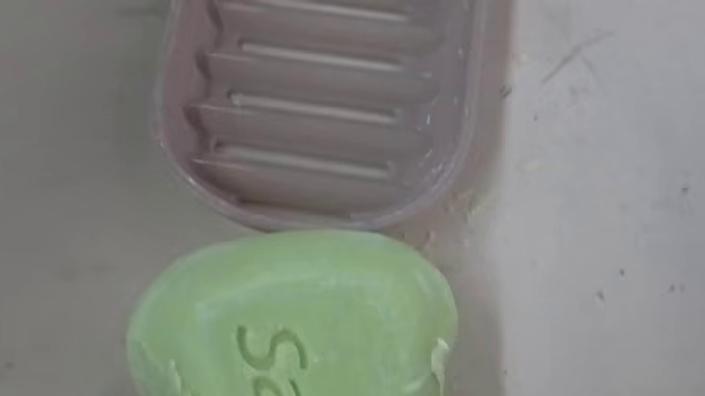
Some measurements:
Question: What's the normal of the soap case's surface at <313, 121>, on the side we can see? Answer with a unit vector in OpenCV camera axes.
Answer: (0.19, -0.51, -0.84)

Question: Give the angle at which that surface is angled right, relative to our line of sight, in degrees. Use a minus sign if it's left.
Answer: 9

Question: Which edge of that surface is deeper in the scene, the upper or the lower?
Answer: Upper.

